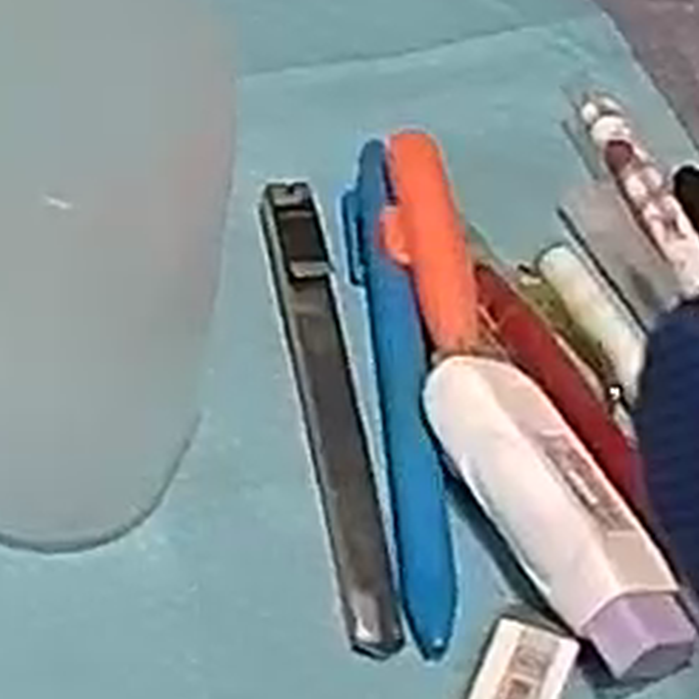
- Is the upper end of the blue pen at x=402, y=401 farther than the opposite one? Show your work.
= Ends: upper x=359, y=145; lower x=438, y=656
Axis, lower to upper (right, down, forward): x=-0.11, y=-0.76, z=0.64
Result: Yes.
